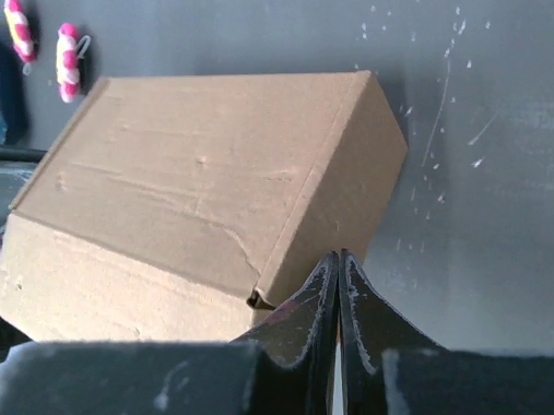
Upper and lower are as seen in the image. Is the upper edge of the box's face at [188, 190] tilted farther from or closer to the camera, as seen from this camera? farther
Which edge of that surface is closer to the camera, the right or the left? right
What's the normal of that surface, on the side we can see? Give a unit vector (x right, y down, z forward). x=-0.55, y=-0.44, z=-0.71
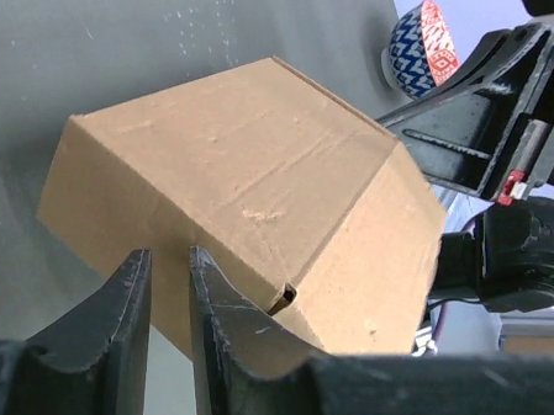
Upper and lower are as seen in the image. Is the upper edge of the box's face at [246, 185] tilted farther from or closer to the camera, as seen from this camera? farther
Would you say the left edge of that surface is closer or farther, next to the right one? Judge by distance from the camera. closer
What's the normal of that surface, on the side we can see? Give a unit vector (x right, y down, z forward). x=0.52, y=-0.68, z=-0.52
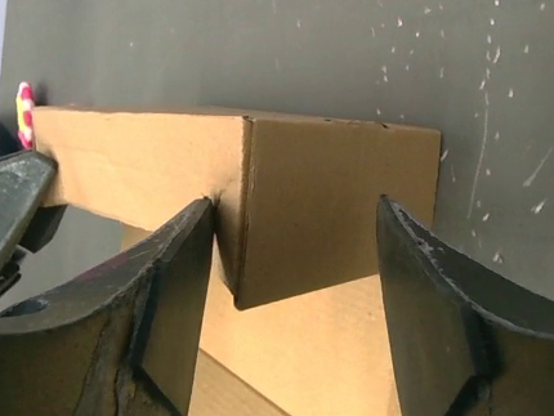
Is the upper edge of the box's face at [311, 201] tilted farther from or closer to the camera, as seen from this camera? closer
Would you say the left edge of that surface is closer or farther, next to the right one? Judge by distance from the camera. closer
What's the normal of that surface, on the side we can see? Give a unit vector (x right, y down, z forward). x=0.63, y=0.21, z=-0.75
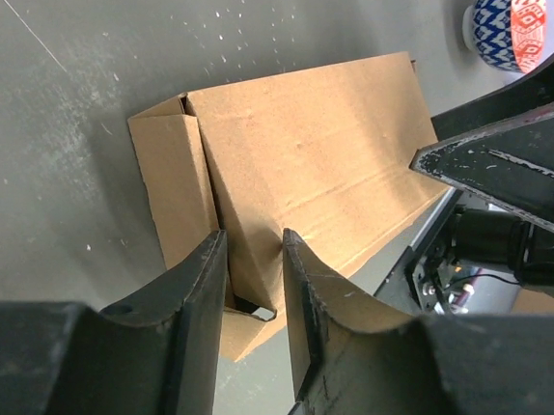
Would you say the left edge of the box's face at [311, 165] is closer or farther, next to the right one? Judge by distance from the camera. closer
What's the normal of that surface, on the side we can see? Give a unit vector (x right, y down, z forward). x=0.64, y=-0.15, z=-0.75
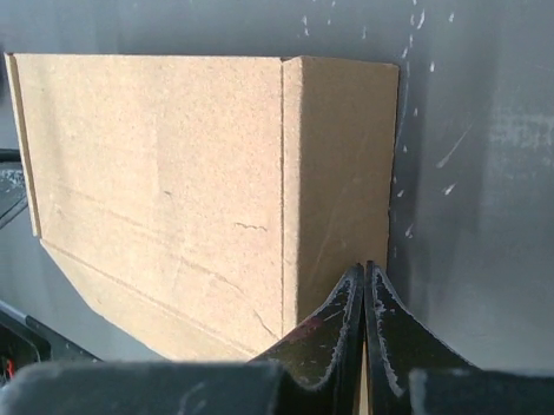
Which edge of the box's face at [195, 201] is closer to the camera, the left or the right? right
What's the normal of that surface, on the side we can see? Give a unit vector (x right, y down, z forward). x=-0.72, y=0.21, z=-0.66
